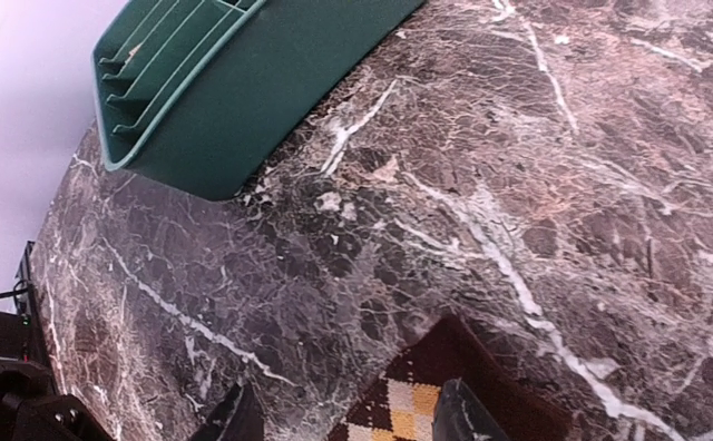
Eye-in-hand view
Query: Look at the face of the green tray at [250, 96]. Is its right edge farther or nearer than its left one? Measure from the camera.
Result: Farther
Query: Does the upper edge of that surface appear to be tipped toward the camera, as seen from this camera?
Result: Yes
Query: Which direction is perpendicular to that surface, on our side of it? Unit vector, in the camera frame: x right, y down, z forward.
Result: (0.61, 0.65, -0.45)
